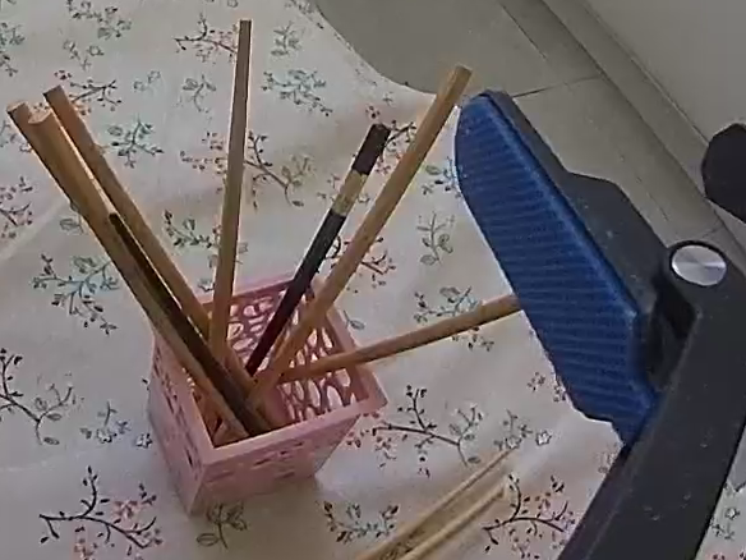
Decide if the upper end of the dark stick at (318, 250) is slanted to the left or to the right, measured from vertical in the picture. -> Right.
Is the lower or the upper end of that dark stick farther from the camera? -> Lower.
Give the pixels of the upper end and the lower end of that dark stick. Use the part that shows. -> (382, 125) and (249, 371)
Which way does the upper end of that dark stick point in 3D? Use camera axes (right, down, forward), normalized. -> (0.44, -0.85, -0.28)
